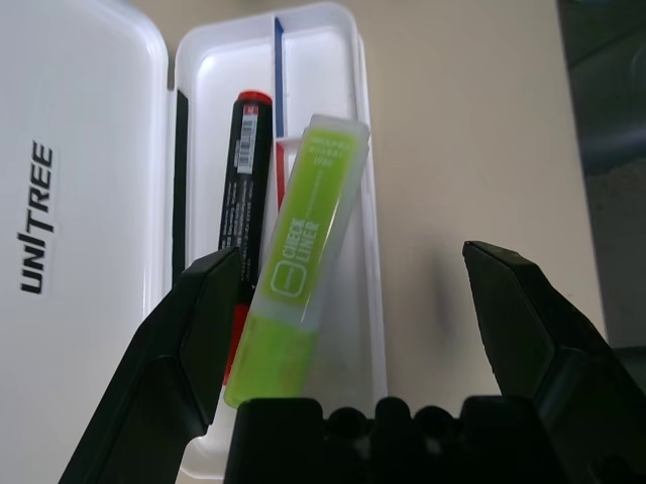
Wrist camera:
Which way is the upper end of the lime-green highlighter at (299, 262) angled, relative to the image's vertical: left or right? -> right
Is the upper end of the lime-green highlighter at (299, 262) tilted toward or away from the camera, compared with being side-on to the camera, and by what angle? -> away by 1 degree
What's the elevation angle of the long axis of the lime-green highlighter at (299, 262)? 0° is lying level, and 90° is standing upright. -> 2 degrees
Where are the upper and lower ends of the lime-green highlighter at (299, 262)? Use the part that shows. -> (342, 116) and (256, 413)
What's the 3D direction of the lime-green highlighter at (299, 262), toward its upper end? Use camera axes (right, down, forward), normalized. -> x=0.27, y=-0.96, z=0.08
